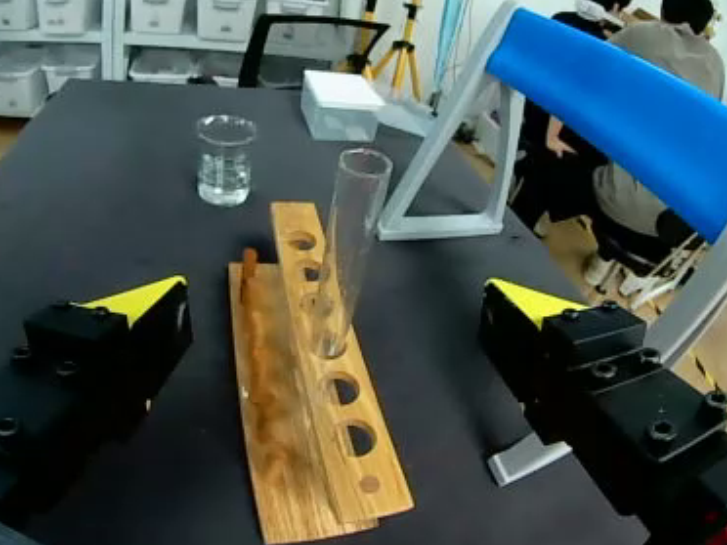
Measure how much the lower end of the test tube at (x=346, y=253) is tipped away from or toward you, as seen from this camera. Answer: Away by 49°
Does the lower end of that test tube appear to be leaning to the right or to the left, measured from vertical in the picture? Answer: Left
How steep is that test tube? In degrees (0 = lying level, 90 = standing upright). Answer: 87°
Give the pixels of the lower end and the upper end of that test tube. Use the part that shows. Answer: (x=322, y=356) and (x=368, y=148)
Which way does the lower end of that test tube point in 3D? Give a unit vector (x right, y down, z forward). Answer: x=-0.18, y=0.66, z=0.73
